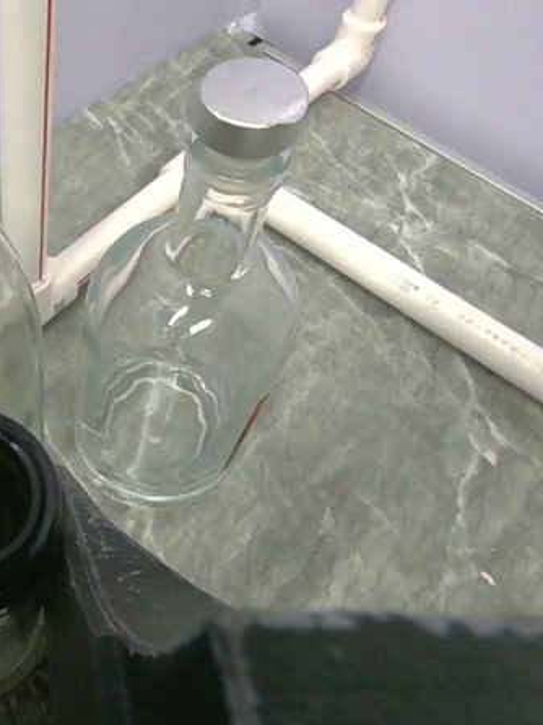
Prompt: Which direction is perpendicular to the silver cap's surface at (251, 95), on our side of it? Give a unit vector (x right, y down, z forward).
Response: [0.18, -0.53, -0.83]

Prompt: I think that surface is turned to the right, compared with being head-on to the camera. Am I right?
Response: Yep

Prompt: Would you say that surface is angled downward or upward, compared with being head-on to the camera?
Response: Upward

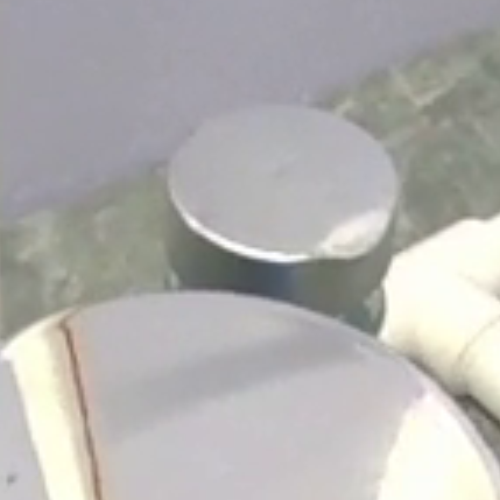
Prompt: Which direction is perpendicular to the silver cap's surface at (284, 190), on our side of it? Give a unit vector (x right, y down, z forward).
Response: [0.04, -0.71, -0.70]

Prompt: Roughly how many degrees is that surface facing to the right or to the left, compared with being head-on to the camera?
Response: To the right by 5°

